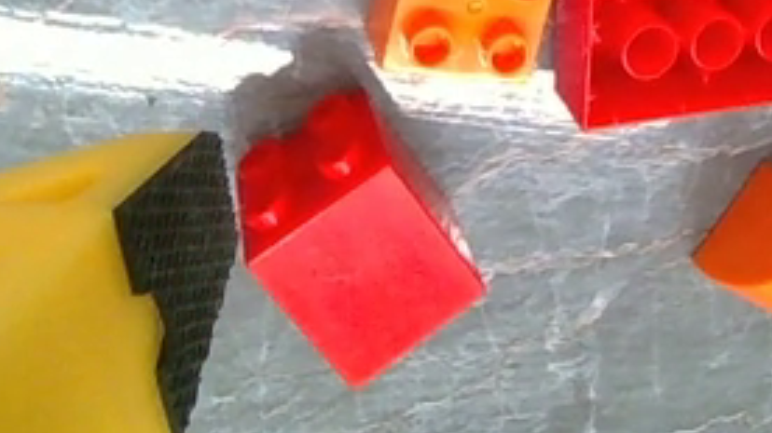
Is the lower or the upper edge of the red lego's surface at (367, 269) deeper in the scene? The lower edge
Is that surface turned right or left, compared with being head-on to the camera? Right
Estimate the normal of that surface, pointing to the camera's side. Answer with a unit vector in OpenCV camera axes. [0.19, 0.54, -0.82]
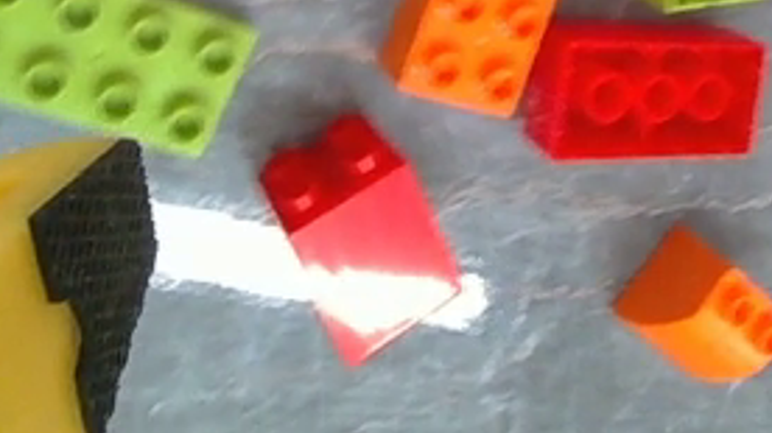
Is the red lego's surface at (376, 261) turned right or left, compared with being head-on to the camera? Right
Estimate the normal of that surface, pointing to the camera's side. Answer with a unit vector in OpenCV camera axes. [0.32, 0.42, -0.85]
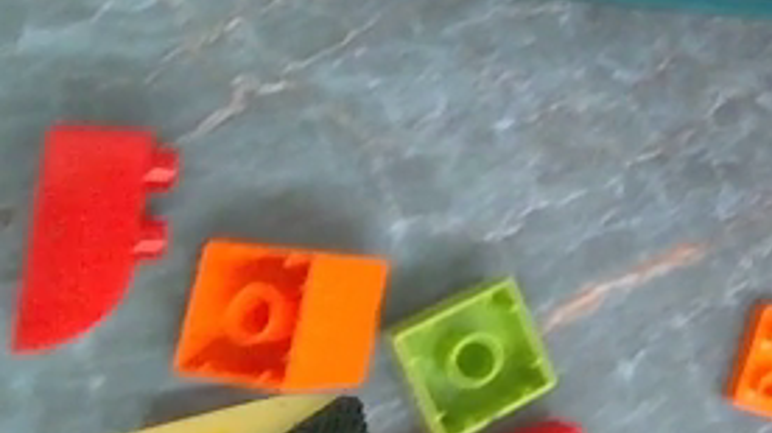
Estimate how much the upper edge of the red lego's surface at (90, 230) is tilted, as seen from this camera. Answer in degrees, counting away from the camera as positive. -1
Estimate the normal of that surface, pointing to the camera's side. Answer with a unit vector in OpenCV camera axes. [0.17, 0.02, -0.99]
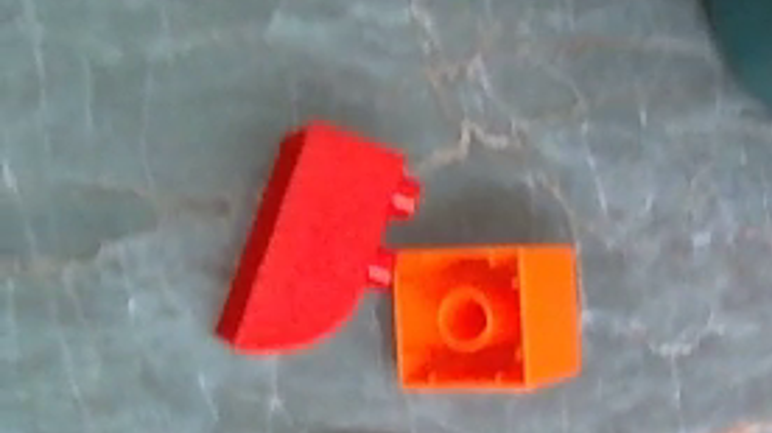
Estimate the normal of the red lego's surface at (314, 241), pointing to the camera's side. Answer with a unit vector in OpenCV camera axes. [0.19, -0.03, -0.98]
